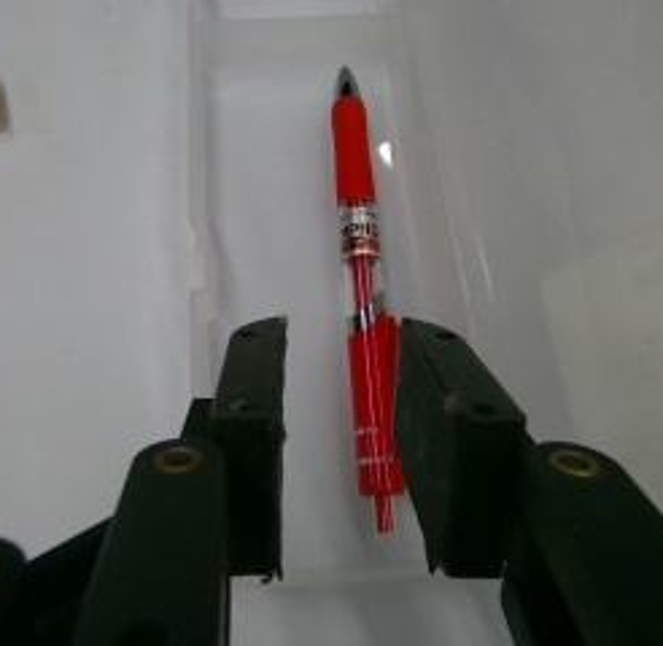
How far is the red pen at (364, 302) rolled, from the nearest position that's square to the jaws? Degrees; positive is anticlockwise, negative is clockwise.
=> 2
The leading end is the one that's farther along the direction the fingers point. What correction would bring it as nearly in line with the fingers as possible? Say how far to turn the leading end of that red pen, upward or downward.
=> turn it down by 53°
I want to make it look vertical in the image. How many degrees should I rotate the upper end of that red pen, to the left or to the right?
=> turn it right by 5°
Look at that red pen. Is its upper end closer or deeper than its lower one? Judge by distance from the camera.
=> deeper
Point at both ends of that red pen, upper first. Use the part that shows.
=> (344, 68) and (383, 531)
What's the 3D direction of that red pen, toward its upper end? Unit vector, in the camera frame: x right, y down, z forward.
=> (-0.06, -0.94, 0.33)
